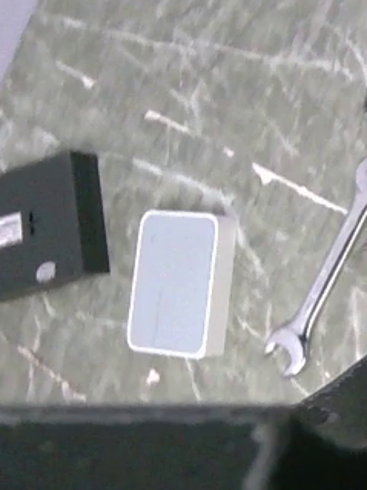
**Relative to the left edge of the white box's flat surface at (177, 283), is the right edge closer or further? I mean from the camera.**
closer

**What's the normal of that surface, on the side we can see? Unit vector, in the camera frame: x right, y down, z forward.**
x=-0.61, y=-0.09, z=-0.79

